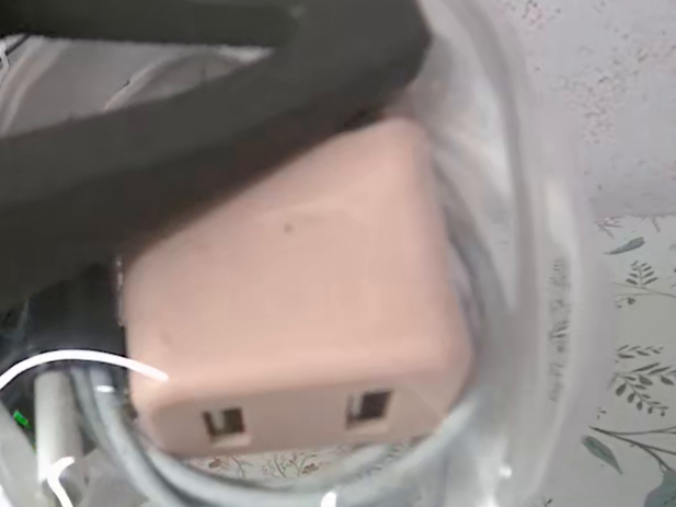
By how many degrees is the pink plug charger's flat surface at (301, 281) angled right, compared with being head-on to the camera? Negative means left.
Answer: 4
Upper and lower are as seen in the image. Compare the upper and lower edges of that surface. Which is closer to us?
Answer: the lower edge
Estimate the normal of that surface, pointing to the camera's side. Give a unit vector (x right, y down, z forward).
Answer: (0.10, -0.39, -0.92)
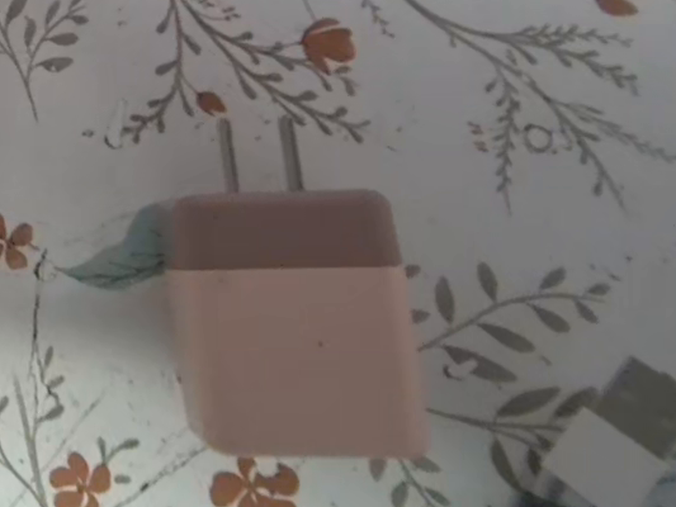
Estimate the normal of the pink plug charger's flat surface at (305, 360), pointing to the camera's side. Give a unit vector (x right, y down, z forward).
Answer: (0.31, 0.11, -0.94)
